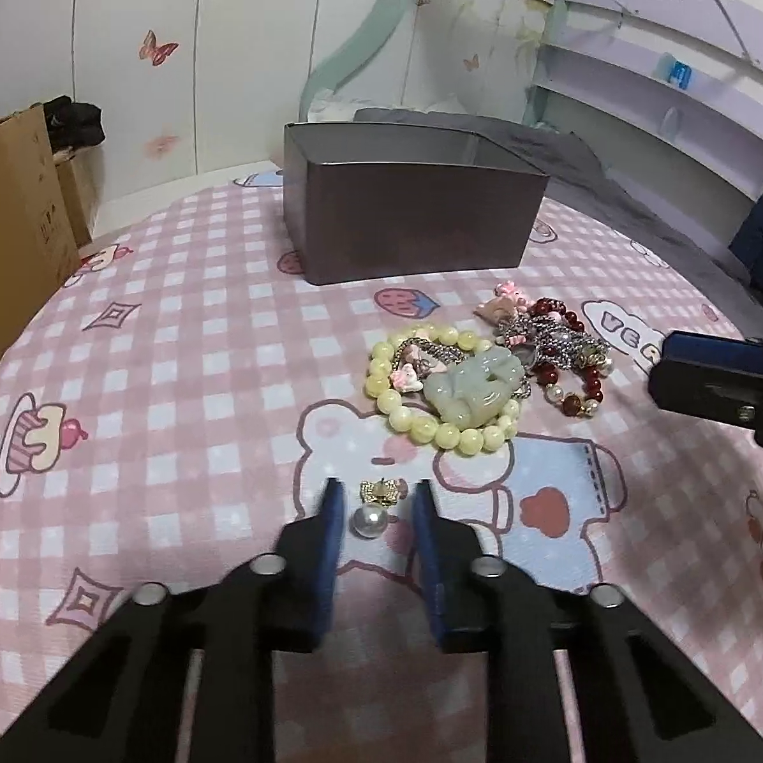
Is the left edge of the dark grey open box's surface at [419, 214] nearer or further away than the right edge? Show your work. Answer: Normal (right, down, forward): (0.34, 0.74, -0.58)
Result: nearer
